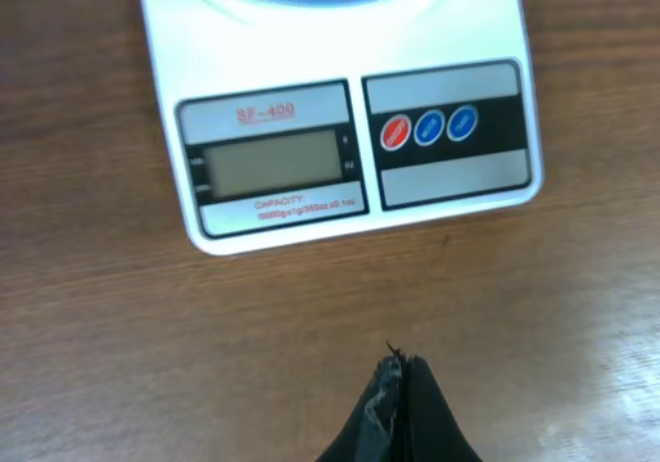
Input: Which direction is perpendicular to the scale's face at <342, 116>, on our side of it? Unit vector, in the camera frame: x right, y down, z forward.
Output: [-0.06, 0.09, -0.99]
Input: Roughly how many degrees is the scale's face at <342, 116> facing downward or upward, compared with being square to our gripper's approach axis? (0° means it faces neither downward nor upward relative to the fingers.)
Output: upward by 21 degrees
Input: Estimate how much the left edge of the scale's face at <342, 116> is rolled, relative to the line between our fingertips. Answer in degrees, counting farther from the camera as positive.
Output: -8
